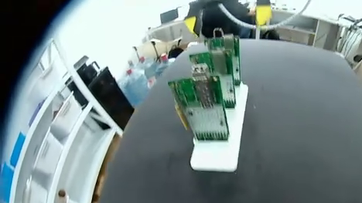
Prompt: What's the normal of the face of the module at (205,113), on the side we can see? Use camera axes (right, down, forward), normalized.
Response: [-0.25, 0.62, -0.74]

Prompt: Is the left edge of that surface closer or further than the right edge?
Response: further

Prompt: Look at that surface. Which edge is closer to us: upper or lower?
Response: upper

